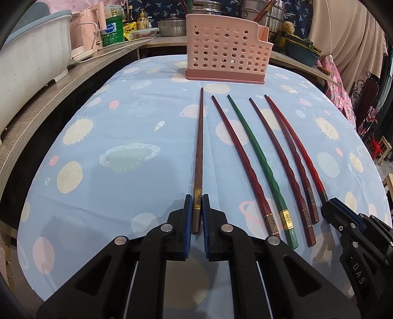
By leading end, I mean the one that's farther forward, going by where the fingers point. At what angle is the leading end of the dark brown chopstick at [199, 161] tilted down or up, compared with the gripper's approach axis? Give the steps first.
Ends: upper [201, 87]; lower [195, 234]
Axis, lower to upper (right, down, forward): (0.04, -0.78, 0.62)
Fingers: (-0.01, -0.27, 0.96)
Result: 36° up
